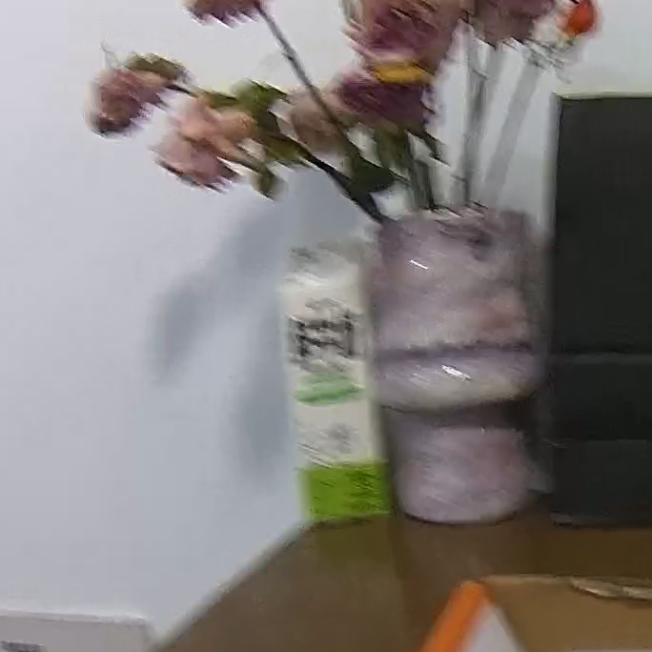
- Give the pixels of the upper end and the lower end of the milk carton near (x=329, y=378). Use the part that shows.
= (x=321, y=234) and (x=347, y=521)
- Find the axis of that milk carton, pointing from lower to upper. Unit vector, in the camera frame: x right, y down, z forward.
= x=-0.11, y=-0.99, z=0.03
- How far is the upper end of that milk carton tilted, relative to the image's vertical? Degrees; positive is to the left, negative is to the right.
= 5
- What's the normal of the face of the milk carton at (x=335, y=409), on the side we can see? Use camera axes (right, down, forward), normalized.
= x=-0.26, y=0.02, z=-0.97
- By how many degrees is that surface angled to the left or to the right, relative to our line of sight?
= Left by 14°.
